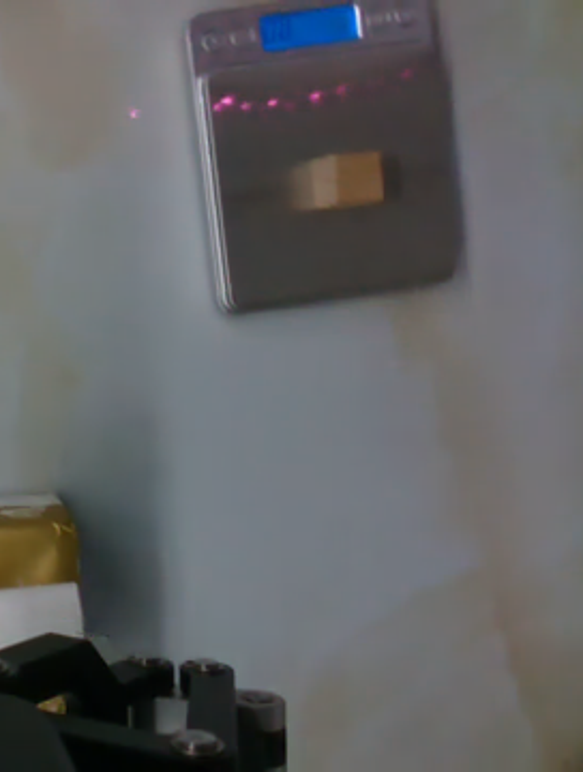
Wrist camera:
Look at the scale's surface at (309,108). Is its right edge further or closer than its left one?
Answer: further
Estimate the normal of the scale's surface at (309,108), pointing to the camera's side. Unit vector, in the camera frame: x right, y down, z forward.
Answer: [0.45, 0.08, -0.89]
